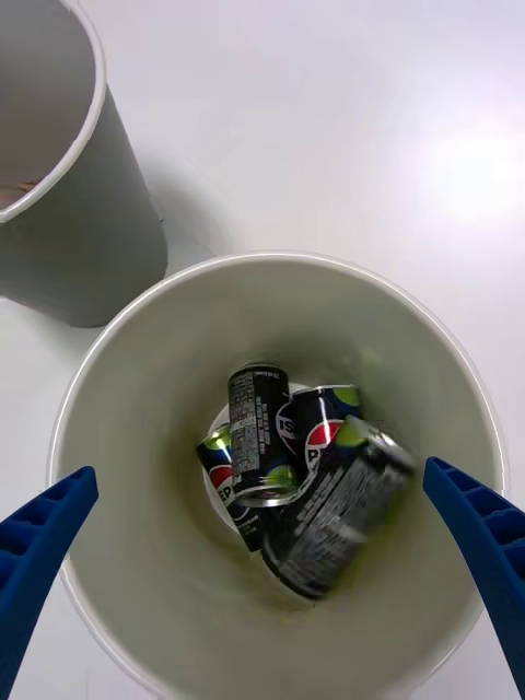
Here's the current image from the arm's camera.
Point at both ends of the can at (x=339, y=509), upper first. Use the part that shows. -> (x=391, y=438) and (x=283, y=583)
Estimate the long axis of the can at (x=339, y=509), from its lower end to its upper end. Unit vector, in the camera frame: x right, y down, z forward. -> x=0.54, y=-0.83, z=-0.14
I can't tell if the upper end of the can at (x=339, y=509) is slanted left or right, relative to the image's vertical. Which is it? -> right
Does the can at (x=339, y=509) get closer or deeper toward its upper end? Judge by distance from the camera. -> closer
